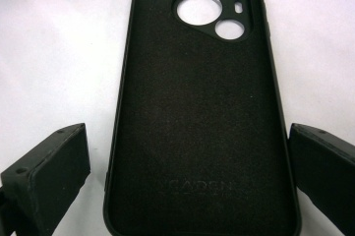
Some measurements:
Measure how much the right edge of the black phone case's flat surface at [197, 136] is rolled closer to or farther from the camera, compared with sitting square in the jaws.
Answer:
4 deg closer to the camera.
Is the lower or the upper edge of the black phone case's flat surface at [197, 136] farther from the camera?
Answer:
The upper edge.
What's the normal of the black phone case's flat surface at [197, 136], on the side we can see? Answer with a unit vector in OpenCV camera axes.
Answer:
x=-0.02, y=-0.37, z=-0.93
